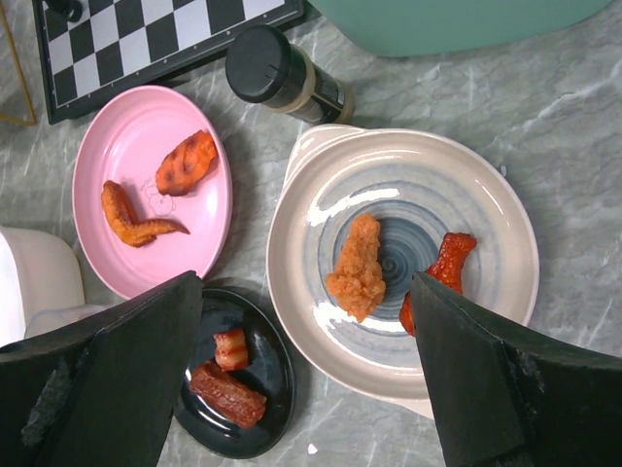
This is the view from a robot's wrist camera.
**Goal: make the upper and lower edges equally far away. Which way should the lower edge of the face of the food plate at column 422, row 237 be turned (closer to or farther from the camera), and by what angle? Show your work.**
Normal (right, down, forward): x=-0.44, y=0.06, z=-0.90
Result: turn it closer to the camera by 4 degrees

